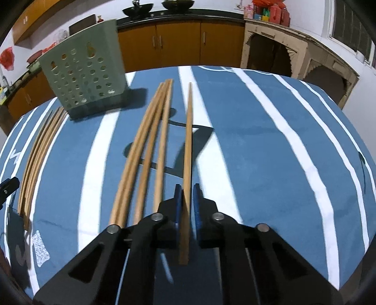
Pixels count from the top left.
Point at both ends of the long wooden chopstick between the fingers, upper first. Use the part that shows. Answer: (x=190, y=82) and (x=184, y=264)
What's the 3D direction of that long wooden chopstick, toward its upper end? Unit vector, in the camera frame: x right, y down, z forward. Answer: [0.03, -0.78, 0.62]
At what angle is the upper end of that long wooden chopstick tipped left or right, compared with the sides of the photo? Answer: 2° right
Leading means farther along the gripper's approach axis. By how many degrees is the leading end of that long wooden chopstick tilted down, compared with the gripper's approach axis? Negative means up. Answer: -37
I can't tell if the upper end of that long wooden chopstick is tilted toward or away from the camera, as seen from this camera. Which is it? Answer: away
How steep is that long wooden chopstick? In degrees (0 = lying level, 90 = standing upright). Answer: 3°
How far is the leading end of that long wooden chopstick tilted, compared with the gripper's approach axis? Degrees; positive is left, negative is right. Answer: -2
